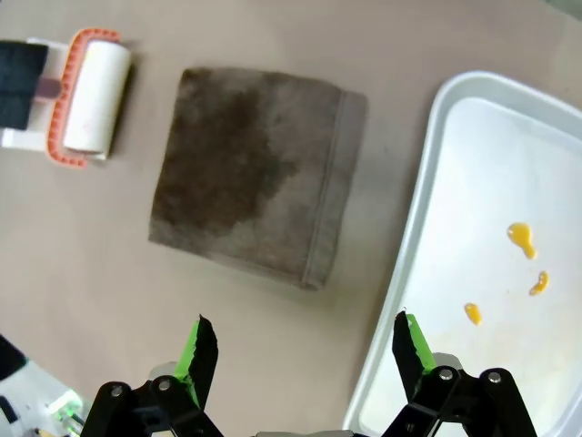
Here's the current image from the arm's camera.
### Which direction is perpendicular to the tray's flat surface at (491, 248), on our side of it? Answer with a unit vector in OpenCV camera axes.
(-0.18, 0.07, -0.98)

